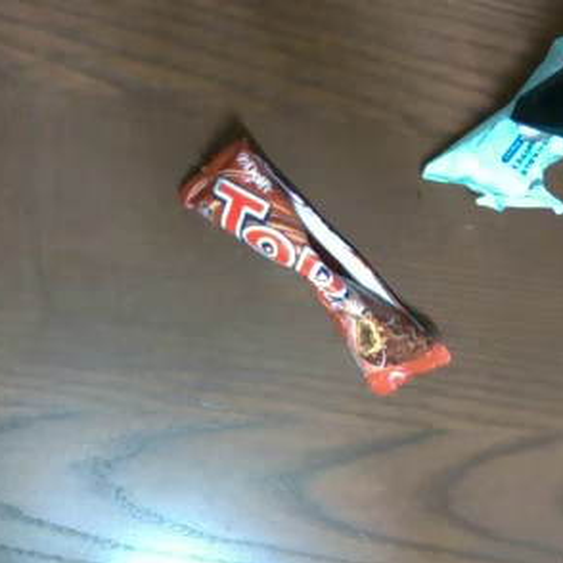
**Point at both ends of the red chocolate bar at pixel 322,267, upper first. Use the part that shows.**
213,153 and 429,381

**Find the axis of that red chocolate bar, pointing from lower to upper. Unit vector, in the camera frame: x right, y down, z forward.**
(-0.68, -0.69, -0.24)

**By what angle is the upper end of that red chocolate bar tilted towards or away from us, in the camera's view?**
16° towards us

